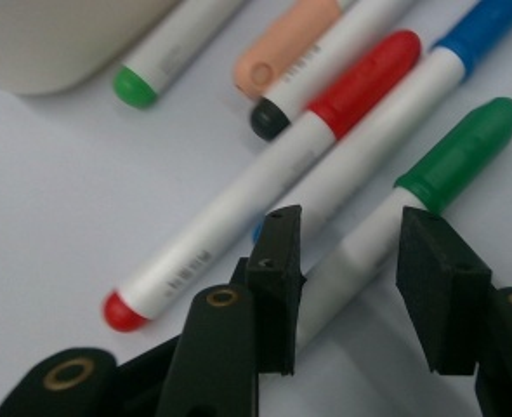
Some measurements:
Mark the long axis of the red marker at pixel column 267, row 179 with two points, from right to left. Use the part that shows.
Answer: column 416, row 36 and column 114, row 328
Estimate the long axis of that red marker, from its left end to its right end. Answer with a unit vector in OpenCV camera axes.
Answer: x=0.71, y=-0.70, z=0.02
